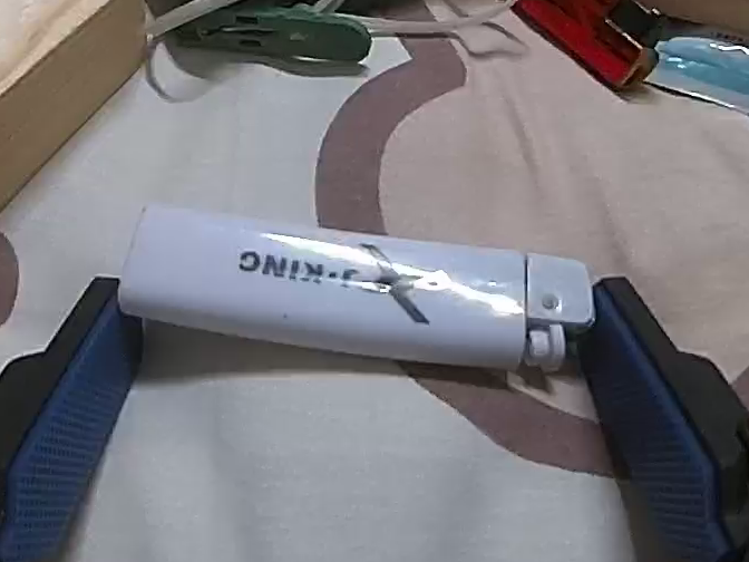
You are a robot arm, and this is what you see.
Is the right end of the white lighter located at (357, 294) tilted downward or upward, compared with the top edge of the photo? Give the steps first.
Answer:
Ends: right (592, 320); left (125, 252)
Result: Downward.
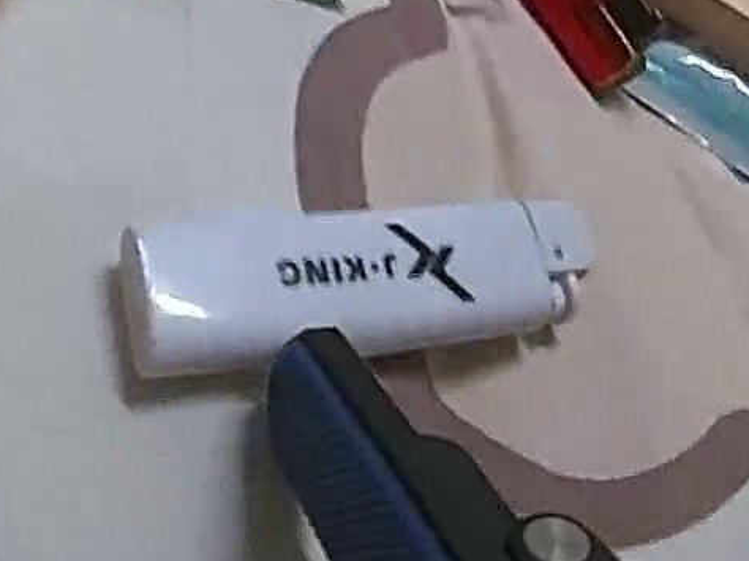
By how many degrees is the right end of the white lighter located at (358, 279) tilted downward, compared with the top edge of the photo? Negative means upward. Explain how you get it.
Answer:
Ends: right (593, 257); left (119, 292)
Result: -4
